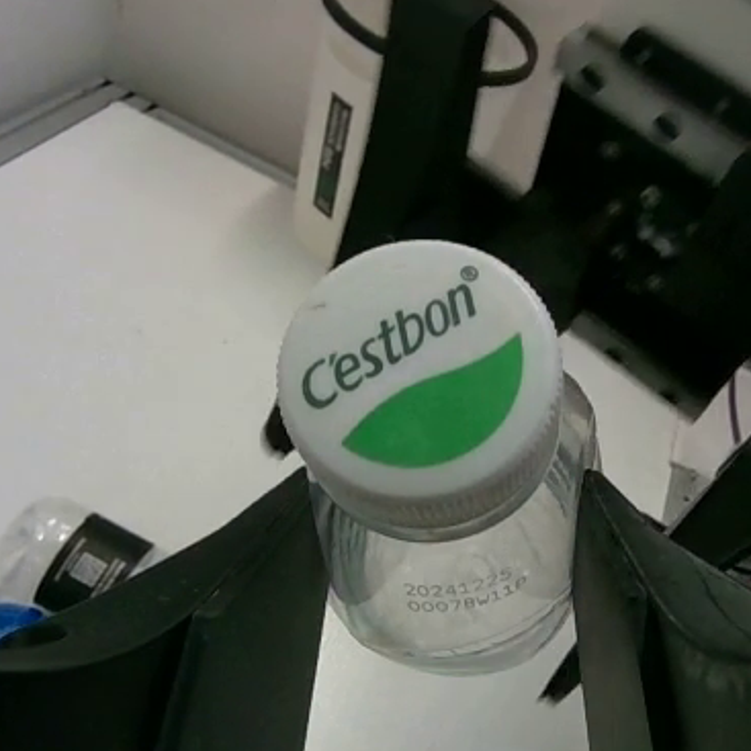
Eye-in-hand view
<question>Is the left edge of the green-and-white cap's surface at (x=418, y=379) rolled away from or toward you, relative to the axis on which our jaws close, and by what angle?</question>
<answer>2° away from me</answer>
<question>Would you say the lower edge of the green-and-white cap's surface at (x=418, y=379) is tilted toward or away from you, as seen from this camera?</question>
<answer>Toward me</answer>
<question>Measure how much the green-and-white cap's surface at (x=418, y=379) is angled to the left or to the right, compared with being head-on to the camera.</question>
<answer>7° to the left</answer>
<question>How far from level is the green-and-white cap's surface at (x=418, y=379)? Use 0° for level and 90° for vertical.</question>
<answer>34°</answer>
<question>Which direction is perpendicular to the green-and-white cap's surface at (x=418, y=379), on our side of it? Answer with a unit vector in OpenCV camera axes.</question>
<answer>x=-0.16, y=-0.30, z=-0.94</answer>
